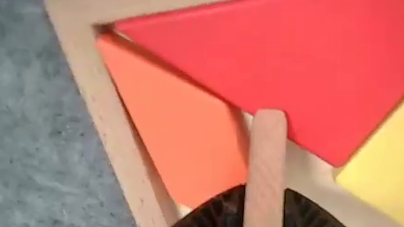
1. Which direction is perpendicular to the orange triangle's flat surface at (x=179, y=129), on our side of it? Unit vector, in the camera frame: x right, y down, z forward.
x=-0.12, y=0.45, z=-0.89
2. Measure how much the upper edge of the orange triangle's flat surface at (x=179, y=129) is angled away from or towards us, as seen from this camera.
29 deg towards
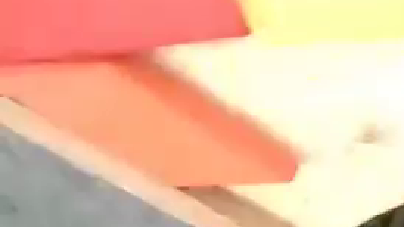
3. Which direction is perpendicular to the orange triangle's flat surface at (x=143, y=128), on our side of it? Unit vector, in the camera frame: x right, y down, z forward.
x=-0.39, y=0.49, z=-0.78
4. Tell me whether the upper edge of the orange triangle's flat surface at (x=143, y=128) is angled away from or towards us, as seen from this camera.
towards
